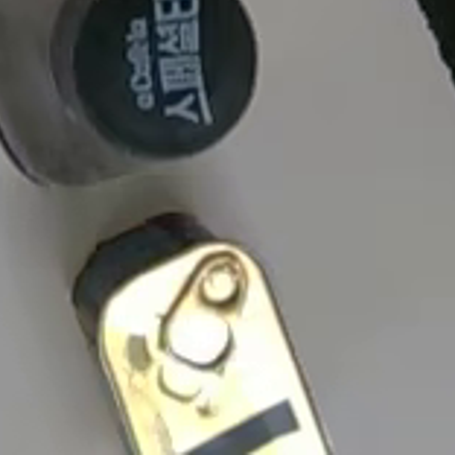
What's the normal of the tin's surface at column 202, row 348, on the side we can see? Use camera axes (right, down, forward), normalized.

x=0.31, y=0.29, z=-0.91

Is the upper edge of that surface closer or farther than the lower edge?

closer

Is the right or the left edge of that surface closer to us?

left

